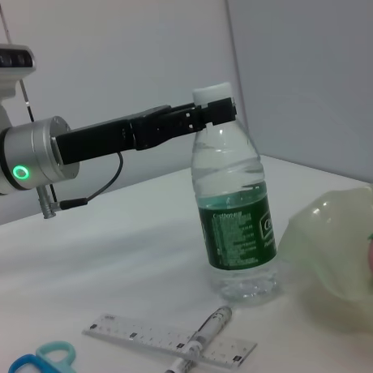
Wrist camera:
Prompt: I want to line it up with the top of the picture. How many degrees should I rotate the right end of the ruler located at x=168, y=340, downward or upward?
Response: turn it up by 12°

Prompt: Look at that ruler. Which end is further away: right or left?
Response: left

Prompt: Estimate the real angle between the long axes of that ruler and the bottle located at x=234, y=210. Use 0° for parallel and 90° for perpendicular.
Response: 90°

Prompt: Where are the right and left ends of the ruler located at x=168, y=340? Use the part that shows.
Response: x=254, y=359 and x=84, y=323

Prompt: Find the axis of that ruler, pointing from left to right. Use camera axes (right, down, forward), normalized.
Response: (0.82, -0.02, -0.58)

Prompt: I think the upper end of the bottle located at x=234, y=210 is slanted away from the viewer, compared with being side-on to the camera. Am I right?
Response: no

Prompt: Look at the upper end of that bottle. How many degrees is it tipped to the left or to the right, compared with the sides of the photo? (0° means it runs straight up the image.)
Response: left by 8°

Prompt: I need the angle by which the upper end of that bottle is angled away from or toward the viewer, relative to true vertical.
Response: away by 8°

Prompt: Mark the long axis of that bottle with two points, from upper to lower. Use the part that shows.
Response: x=222, y=121 and x=247, y=303

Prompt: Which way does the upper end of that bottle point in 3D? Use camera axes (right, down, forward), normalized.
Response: (-0.15, -0.97, -0.17)

